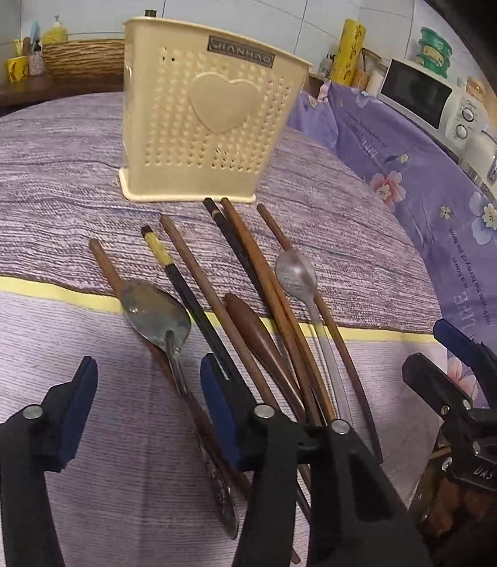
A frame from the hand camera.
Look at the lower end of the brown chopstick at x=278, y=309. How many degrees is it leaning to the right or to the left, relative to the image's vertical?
22 degrees right
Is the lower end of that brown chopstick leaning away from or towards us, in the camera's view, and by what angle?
28 degrees towards
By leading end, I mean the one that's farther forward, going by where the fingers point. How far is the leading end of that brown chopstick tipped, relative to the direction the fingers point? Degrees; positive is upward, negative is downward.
40
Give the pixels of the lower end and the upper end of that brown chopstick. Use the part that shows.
x=316, y=426 and x=225, y=198
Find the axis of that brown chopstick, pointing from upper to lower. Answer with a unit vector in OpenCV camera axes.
(0.33, 0.80, -0.50)
